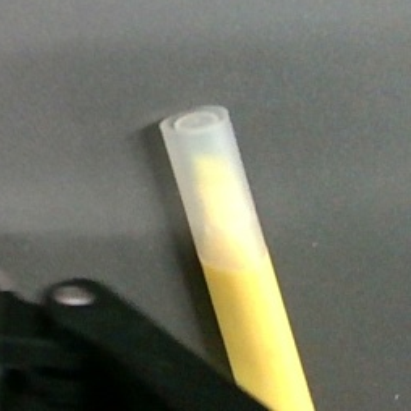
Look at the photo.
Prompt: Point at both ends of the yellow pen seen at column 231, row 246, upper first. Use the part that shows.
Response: column 189, row 109 and column 282, row 410

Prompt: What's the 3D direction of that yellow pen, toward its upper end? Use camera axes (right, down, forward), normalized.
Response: x=-0.21, y=-0.90, z=-0.39

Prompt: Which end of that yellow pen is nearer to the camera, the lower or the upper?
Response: the upper end

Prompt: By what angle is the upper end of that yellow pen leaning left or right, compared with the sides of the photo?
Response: 17 deg left

